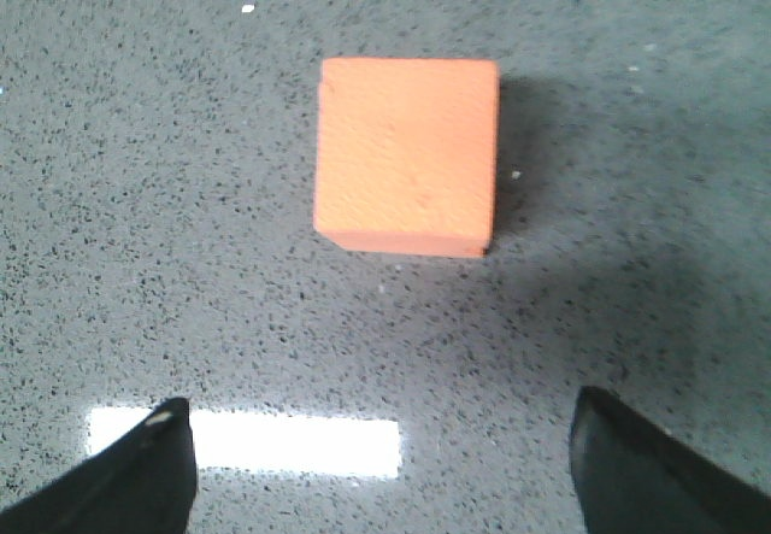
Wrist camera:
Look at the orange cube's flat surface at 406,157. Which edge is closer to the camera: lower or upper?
the lower edge
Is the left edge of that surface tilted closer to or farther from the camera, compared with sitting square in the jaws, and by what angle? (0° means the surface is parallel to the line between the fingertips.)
farther from the camera by 6 degrees
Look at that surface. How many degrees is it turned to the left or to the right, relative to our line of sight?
to the left by 5 degrees
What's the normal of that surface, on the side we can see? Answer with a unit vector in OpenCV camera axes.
(-0.12, -0.09, -0.99)
